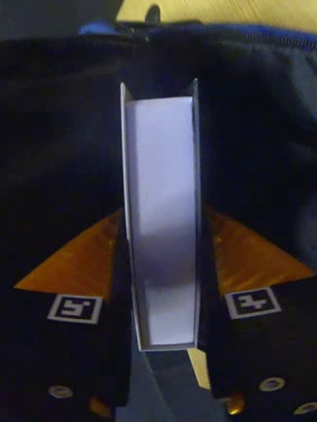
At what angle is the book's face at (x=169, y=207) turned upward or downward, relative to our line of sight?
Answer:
Downward by 10°.
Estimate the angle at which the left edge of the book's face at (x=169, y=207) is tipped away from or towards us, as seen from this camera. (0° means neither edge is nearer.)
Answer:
Towards us by 3°.
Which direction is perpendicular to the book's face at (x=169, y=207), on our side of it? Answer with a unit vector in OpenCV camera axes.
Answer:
(0.02, 0.19, -0.98)
